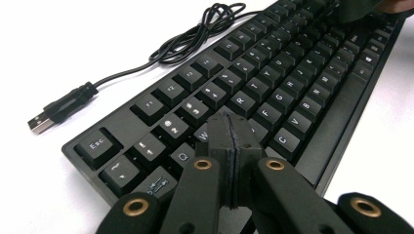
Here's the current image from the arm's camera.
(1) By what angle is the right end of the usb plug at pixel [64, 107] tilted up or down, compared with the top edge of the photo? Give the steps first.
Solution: Ends: right [94, 86]; left [31, 130]
Result: 35° up
